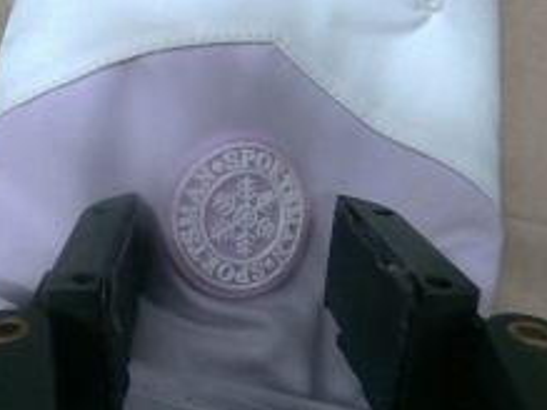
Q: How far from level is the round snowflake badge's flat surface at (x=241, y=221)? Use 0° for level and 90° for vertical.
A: 21°.
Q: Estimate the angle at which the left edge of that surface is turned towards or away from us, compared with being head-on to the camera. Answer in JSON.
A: {"direction": "towards", "degrees": 7}
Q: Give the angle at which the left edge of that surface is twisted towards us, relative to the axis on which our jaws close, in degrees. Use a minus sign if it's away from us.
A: 1
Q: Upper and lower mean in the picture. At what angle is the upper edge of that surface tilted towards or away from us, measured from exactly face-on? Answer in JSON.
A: {"direction": "towards", "degrees": 1}
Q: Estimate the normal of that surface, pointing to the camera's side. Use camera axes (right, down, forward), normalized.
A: (0.18, -0.01, -0.98)
